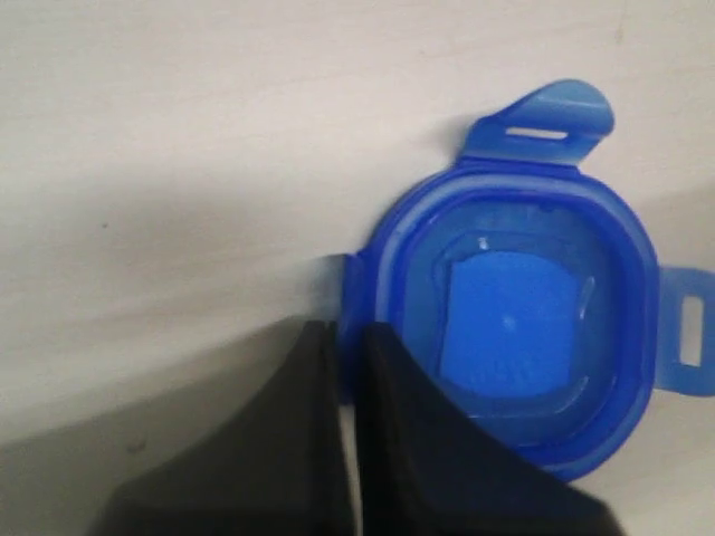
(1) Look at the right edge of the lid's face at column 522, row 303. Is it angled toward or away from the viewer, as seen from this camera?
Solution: Away.
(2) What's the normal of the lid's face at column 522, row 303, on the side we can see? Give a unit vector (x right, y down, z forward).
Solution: x=0.22, y=0.06, z=-0.97
